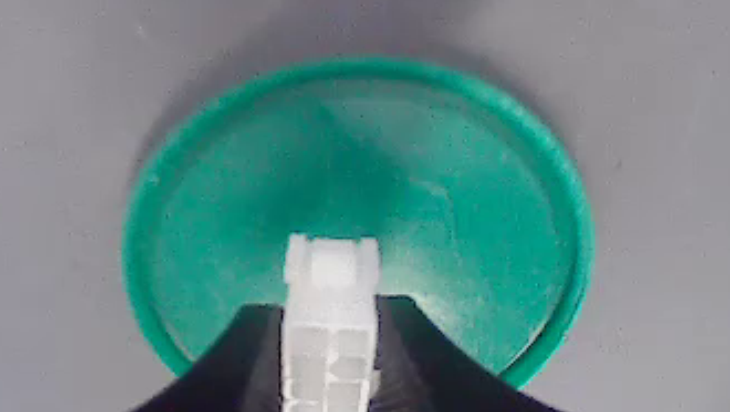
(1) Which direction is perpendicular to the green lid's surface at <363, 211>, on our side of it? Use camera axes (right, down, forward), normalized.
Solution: x=0.03, y=0.28, z=-0.96
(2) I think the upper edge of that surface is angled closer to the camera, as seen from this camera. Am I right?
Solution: yep
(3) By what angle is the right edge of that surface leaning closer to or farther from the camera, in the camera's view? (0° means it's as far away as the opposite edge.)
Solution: 2° farther from the camera
